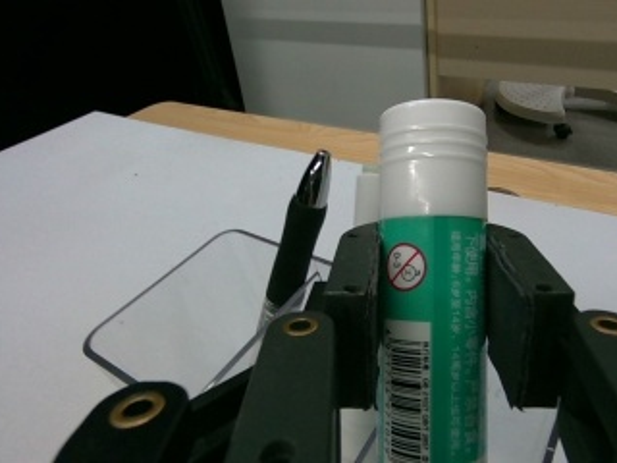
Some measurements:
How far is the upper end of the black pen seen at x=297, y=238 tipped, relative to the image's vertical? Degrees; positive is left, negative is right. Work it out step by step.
Ends: upper x=326, y=151; lower x=268, y=329
Result: -18
